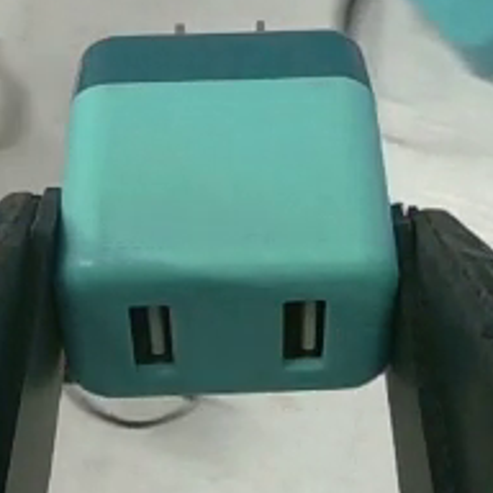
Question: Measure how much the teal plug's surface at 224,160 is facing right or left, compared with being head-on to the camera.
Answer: 3 degrees left

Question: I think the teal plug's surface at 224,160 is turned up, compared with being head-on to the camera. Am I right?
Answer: yes

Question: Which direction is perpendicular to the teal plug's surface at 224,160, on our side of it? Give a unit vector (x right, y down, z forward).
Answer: (-0.02, -0.65, -0.76)

